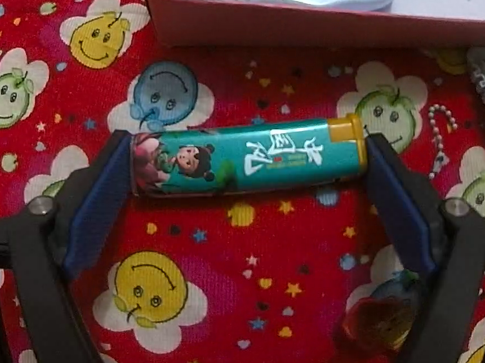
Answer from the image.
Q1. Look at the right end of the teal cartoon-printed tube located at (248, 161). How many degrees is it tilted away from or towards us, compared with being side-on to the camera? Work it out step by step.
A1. Ends: right (366, 146); left (130, 166)
Axis, left to right (right, down, forward): [1.00, -0.09, 0.02]
Result: Away by 3 degrees

